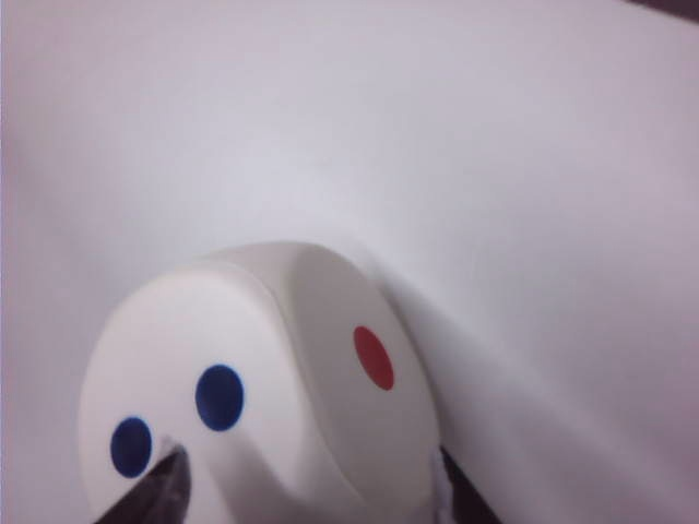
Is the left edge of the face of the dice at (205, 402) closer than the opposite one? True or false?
false
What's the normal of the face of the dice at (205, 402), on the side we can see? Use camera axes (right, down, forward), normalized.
x=-0.45, y=-0.20, z=-0.87
